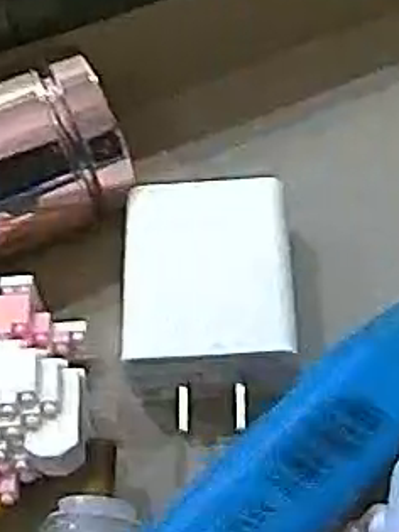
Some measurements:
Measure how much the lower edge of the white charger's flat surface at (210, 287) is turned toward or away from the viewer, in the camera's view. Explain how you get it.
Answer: Normal (right, down, forward): [-0.14, -0.53, -0.84]
Result: Toward the viewer by 31°
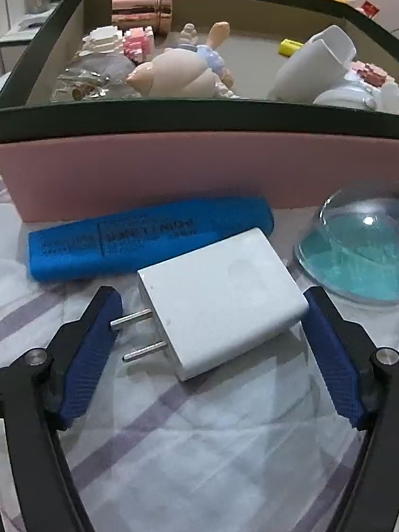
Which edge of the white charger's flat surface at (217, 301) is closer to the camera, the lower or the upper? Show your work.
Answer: Normal (right, down, forward): [0.04, -0.44, -0.90]
Result: The lower edge
